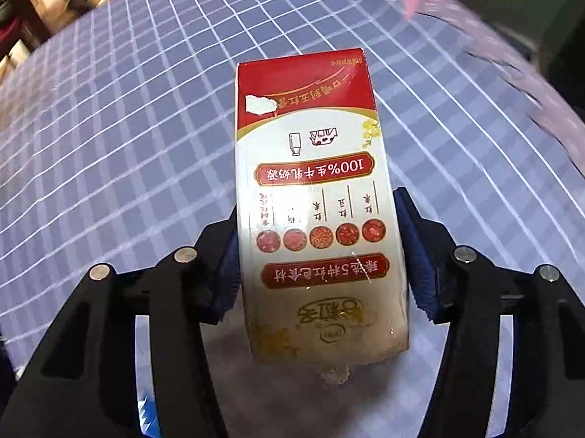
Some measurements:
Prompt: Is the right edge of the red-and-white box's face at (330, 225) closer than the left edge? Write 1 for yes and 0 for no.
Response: 0

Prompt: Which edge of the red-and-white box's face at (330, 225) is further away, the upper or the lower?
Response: The upper edge

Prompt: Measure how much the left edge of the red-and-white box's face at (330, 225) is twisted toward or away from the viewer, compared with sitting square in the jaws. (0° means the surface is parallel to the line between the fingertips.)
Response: 10° toward the viewer

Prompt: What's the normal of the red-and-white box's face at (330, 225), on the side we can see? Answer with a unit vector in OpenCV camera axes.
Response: [0.10, -0.17, -0.98]

